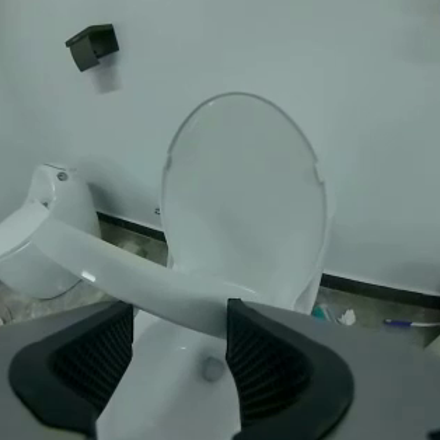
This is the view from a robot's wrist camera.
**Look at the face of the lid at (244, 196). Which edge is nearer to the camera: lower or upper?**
Upper

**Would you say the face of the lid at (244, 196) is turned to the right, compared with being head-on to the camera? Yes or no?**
No

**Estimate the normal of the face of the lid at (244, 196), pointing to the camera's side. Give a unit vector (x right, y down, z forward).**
[-0.40, 0.45, -0.80]

